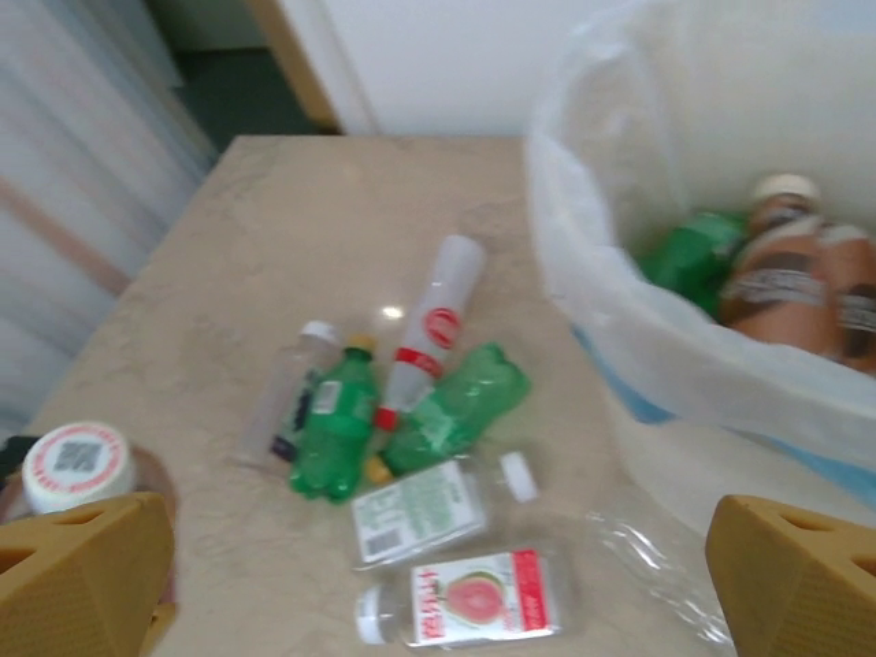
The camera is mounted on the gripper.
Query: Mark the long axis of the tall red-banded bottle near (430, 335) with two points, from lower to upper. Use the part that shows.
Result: (387, 432) and (472, 238)
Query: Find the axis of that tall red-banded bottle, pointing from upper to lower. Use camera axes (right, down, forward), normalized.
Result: x=-0.38, y=0.89, z=-0.26
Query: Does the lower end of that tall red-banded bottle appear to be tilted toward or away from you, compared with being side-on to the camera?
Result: Toward.
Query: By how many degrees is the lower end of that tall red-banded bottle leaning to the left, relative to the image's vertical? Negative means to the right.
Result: 23
